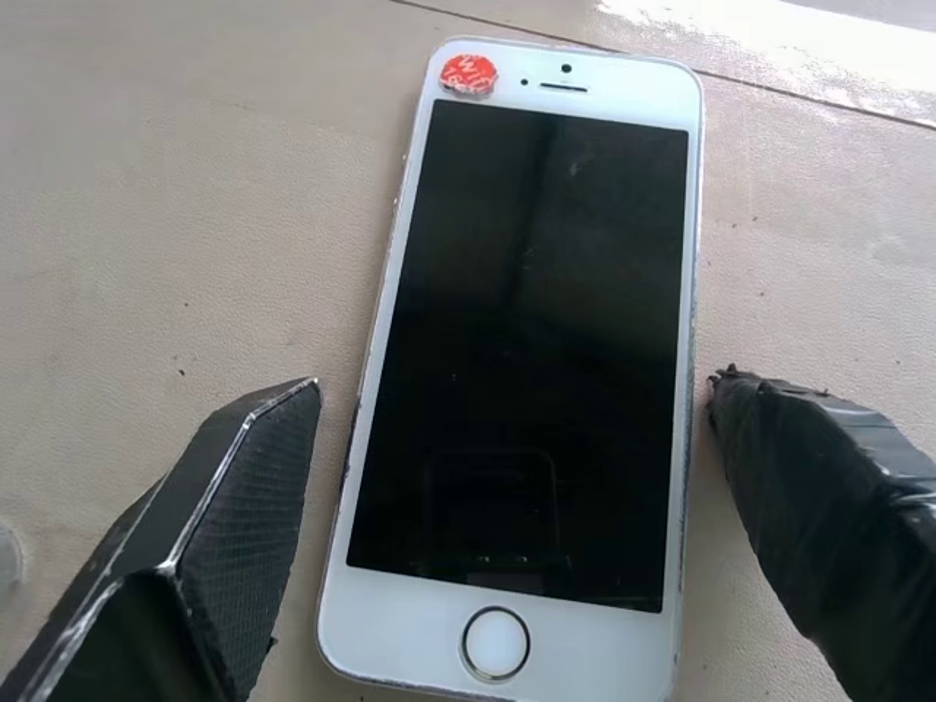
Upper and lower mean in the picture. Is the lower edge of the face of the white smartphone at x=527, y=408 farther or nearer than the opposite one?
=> Nearer.
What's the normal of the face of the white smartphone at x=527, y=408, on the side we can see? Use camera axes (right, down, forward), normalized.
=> (0.02, -0.31, -0.95)
